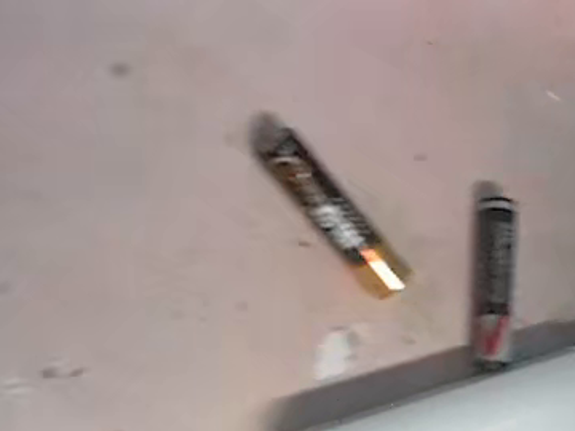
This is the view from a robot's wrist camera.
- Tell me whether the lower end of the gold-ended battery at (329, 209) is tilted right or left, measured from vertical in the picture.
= Right.
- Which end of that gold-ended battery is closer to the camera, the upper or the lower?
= The upper end.
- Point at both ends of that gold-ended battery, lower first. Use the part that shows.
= (399, 293) and (257, 122)
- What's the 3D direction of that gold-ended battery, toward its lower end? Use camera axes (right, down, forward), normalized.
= x=0.65, y=0.74, z=0.16
